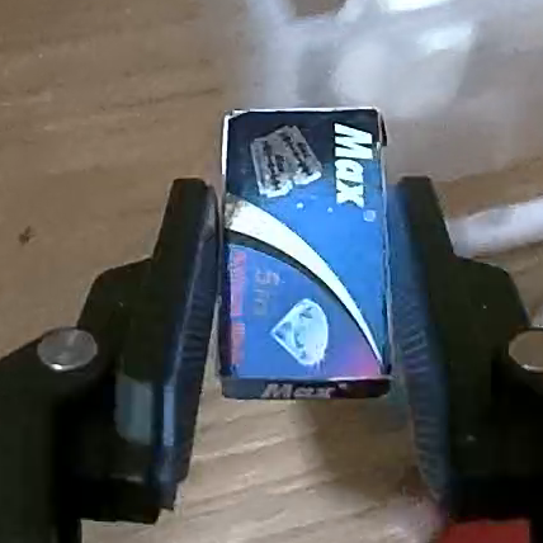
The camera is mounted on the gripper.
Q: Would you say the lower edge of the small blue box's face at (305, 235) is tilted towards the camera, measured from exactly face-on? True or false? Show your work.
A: Normal (right, down, forward): [-0.02, -0.33, -0.94]
Result: true
